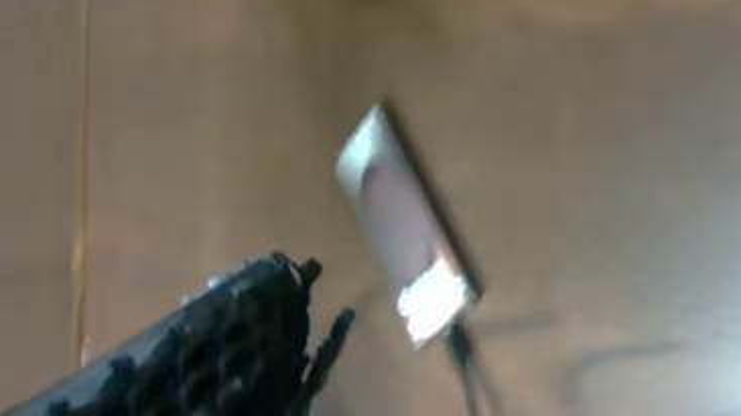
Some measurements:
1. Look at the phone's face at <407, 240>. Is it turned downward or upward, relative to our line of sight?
Down
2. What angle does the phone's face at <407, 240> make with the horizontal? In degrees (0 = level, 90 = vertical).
4 degrees
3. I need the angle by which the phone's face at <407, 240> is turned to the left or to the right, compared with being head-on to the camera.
54 degrees left
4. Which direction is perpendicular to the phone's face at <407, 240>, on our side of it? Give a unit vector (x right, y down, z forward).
x=-0.81, y=0.20, z=-0.55
